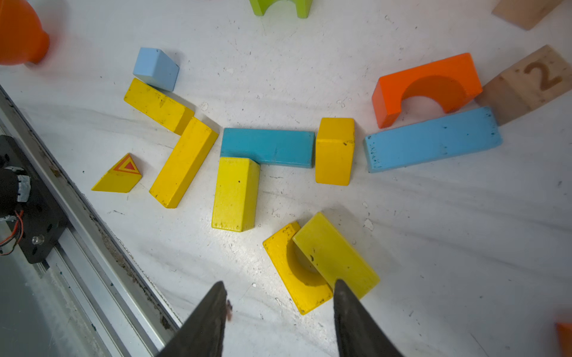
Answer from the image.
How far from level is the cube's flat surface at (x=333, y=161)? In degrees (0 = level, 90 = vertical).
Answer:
44 deg
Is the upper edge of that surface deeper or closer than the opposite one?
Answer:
closer
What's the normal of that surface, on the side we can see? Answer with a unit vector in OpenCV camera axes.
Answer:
x=-0.23, y=0.59, z=-0.77
